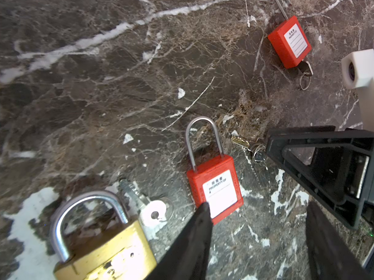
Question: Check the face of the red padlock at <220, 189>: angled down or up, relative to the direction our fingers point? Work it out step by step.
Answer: Normal (right, down, forward): [0.30, 0.12, -0.95]
Fingers: [0.26, -0.61, 0.75]
Result: Up.

